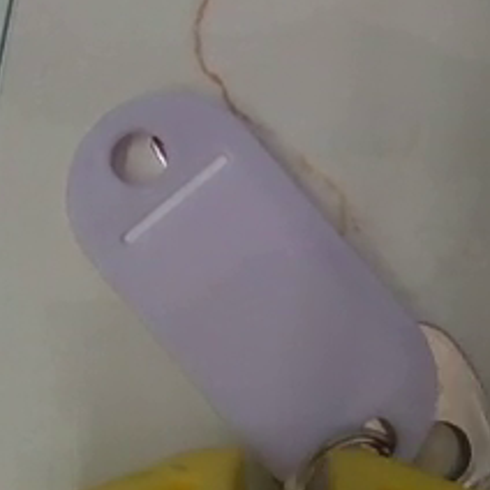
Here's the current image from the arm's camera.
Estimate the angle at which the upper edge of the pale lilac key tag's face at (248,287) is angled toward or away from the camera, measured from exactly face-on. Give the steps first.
Normal (right, down, forward): [0.05, -0.08, -1.00]
Result: away by 2 degrees
